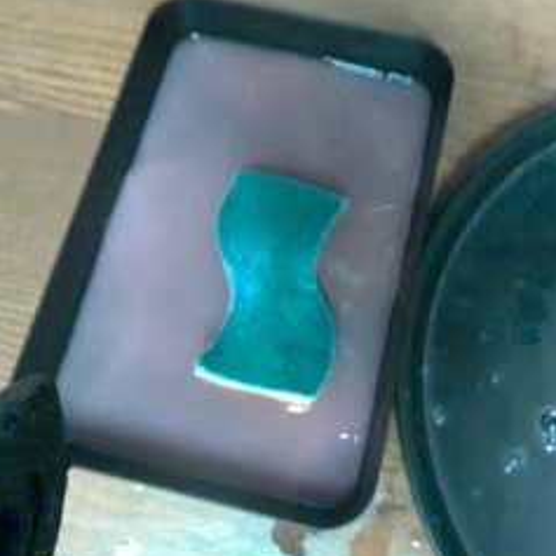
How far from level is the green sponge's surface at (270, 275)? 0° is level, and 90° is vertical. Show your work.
Normal (right, down, forward): x=-0.08, y=-0.18, z=-0.98
Up: x=-0.07, y=-0.23, z=-0.97
Result: 3 degrees
